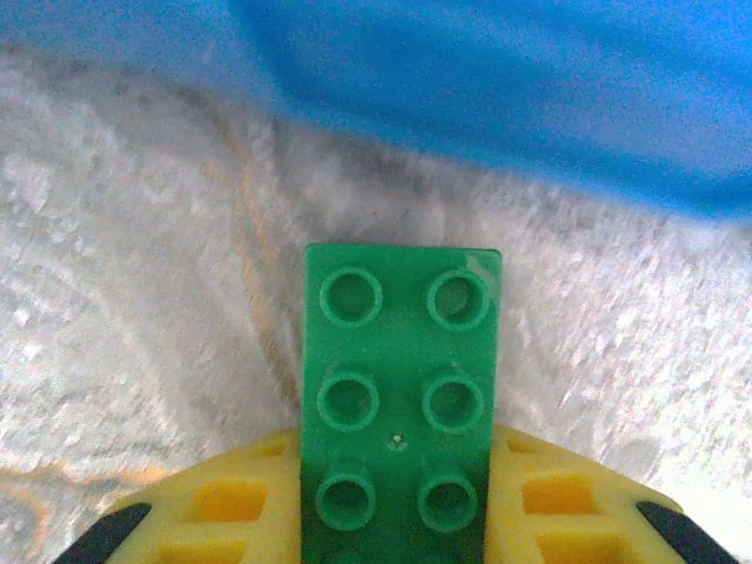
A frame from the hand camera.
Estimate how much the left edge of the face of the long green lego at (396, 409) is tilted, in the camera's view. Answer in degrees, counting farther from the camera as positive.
-3
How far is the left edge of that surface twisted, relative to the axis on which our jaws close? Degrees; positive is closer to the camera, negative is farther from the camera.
2
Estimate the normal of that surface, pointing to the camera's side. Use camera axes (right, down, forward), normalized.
x=0.01, y=0.05, z=-1.00
